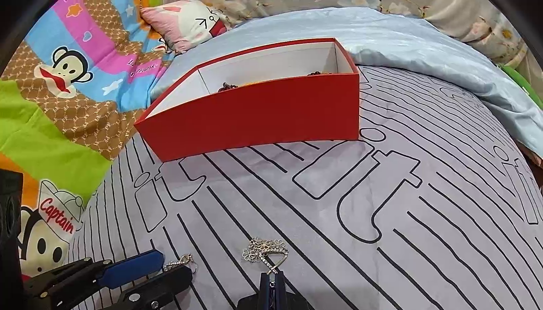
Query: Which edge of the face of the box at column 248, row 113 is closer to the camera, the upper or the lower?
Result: The upper edge
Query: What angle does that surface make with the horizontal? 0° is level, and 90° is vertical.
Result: 90 degrees
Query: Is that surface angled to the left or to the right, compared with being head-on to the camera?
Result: To the left
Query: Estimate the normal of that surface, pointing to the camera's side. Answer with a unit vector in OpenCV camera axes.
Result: (-0.14, 0.69, -0.71)
